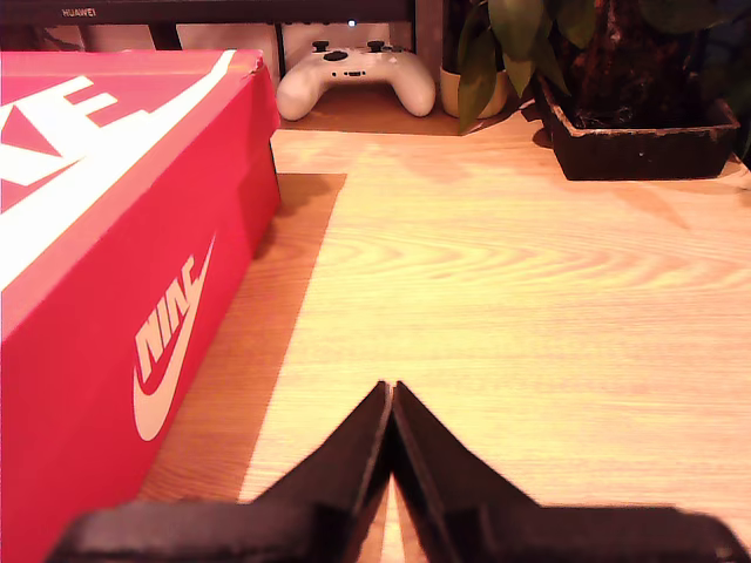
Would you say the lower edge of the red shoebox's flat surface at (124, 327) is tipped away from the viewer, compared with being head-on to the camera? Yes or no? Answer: yes
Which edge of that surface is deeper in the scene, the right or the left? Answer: right
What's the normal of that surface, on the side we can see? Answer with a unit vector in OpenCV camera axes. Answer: [0.99, 0.08, -0.09]
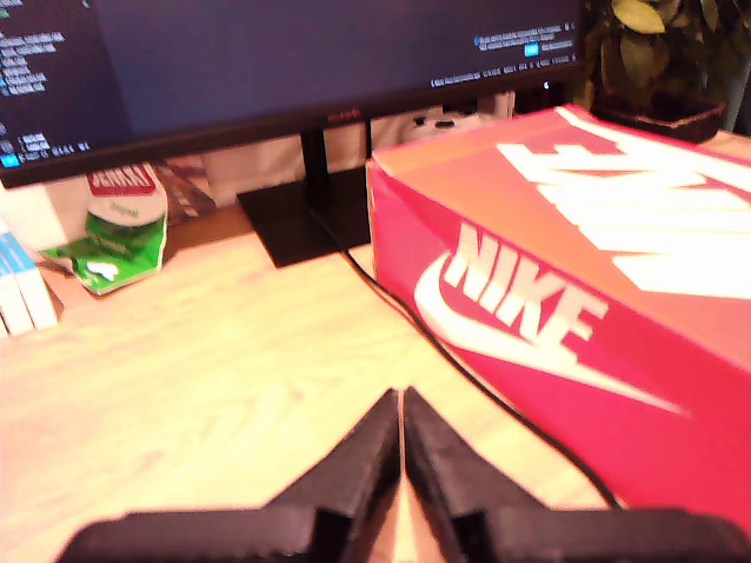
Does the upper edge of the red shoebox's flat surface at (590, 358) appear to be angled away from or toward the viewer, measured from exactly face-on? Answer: toward
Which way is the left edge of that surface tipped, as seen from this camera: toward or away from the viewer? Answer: away
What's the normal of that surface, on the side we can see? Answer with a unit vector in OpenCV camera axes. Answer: [-0.87, 0.27, -0.40]
